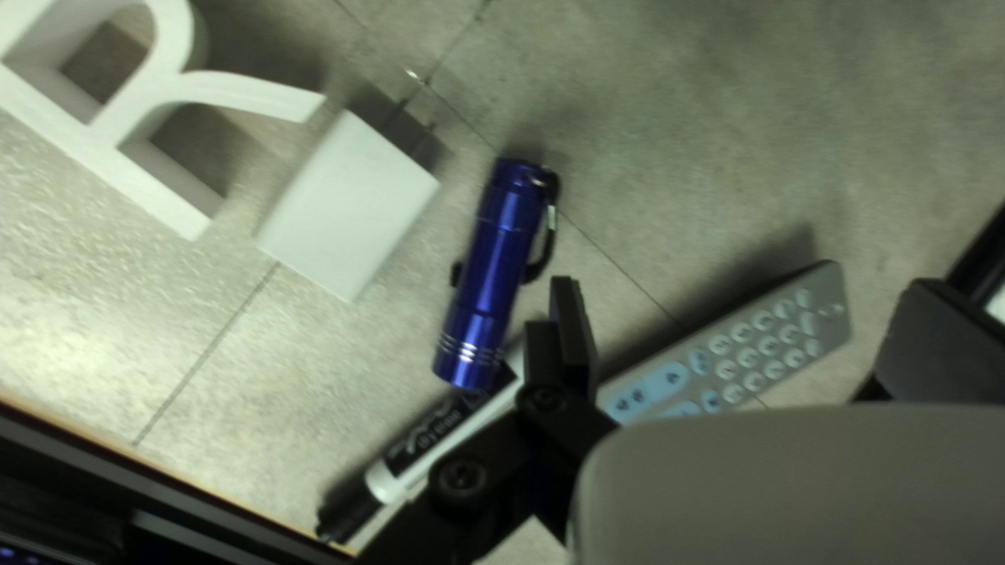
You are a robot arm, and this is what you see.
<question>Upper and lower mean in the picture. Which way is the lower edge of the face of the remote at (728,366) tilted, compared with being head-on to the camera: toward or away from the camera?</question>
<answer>away</answer>
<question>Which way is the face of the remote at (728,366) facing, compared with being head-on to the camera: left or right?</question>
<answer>right</answer>
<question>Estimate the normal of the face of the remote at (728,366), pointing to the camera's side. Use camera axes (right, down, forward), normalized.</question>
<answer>[0.29, 0.28, -0.91]</answer>
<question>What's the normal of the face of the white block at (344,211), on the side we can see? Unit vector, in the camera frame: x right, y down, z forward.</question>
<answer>[0.35, 0.26, -0.90]</answer>
